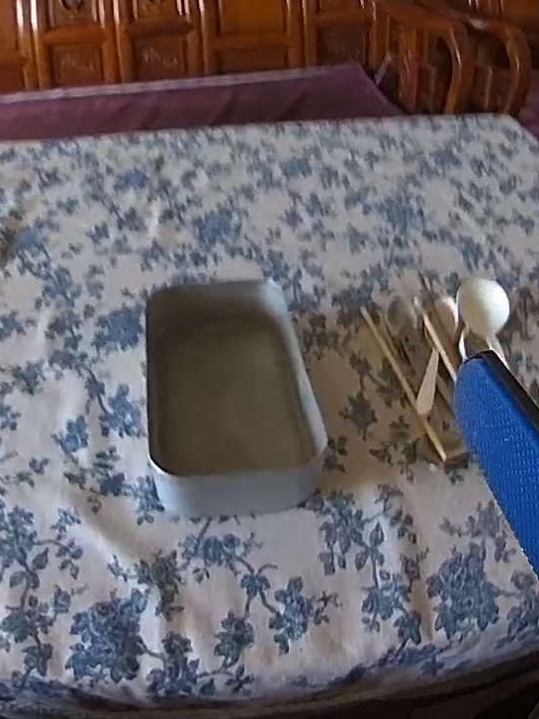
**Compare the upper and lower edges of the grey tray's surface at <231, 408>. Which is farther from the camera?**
The upper edge

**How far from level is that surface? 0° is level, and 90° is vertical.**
1 deg

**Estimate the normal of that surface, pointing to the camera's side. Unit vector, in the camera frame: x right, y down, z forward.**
[0.03, -0.71, -0.70]

